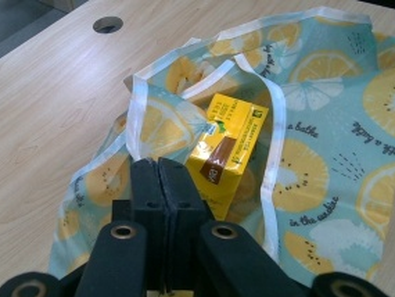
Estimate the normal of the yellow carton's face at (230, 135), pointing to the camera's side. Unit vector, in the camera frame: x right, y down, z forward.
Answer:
(0.13, -0.58, -0.80)
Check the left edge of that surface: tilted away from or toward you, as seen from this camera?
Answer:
toward
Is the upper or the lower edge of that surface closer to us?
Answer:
lower
